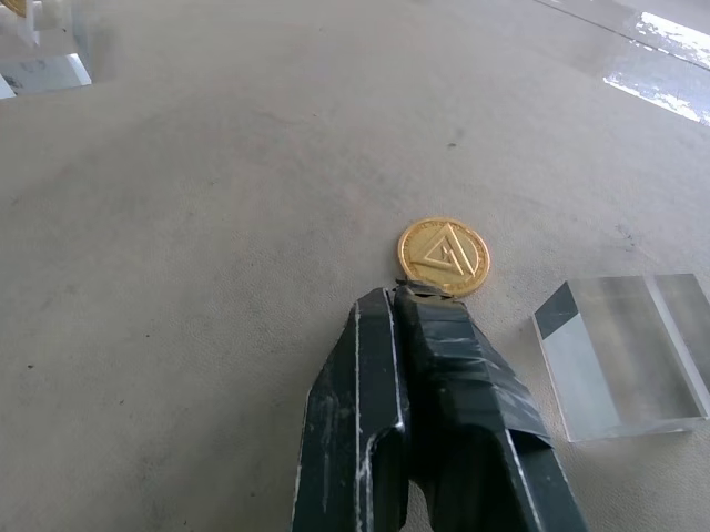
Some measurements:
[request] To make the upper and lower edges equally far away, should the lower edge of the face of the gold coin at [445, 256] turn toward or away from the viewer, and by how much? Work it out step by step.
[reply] Normal (right, down, forward): x=0.06, y=-0.54, z=-0.84
Result: Turn it 35 degrees away from the viewer
